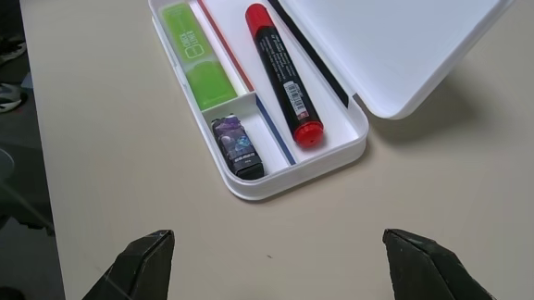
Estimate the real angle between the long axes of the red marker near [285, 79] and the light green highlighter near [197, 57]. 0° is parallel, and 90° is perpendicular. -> 8 degrees
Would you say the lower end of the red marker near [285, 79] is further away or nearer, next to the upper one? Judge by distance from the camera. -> nearer
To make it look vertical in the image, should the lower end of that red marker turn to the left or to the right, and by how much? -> turn it left by 23 degrees
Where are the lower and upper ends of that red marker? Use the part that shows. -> [314, 146] and [252, 4]
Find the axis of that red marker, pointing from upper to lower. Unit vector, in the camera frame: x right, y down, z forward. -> (0.28, 0.77, -0.58)
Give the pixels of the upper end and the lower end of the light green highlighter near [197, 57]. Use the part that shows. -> [169, 5] and [222, 104]
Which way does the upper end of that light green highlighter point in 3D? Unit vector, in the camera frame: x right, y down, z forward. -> (-0.41, -0.72, 0.57)
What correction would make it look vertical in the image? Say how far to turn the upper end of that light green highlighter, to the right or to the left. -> turn it right by 28 degrees
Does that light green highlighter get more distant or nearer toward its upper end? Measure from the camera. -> more distant
